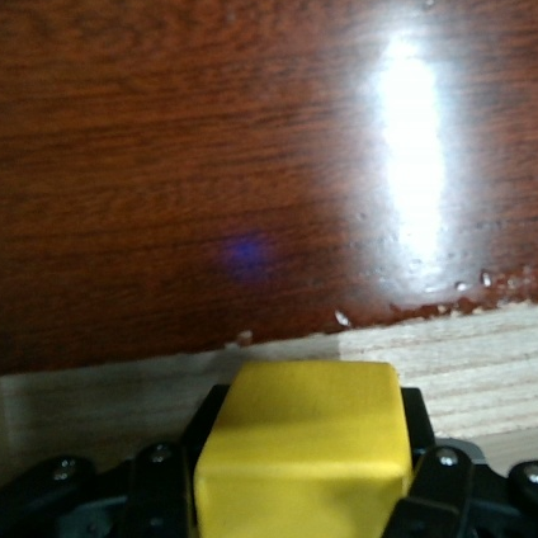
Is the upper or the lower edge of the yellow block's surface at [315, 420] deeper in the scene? Upper.
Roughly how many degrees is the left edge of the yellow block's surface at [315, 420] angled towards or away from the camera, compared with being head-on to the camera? 3 degrees away.
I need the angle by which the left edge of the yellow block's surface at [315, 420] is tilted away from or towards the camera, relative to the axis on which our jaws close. 1 degree towards.
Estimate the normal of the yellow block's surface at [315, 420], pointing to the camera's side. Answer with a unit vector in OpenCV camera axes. [-0.05, -0.94, -0.33]
